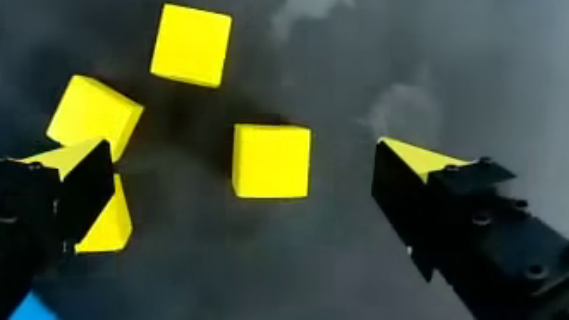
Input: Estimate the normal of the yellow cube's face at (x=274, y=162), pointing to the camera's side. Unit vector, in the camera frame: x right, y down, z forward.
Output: [0.26, 0.14, -0.96]
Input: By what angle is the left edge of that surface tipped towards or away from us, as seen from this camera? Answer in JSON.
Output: {"direction": "towards", "degrees": 13}
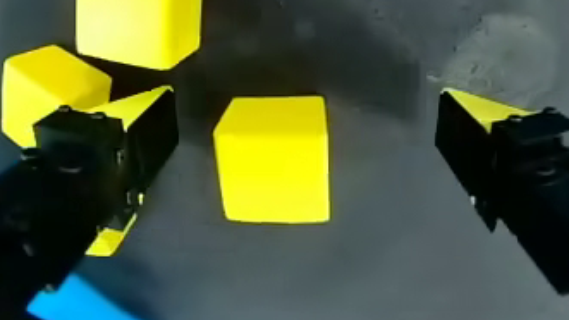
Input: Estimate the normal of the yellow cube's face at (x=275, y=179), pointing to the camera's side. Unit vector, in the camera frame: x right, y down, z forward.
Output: [-0.03, 0.46, -0.89]
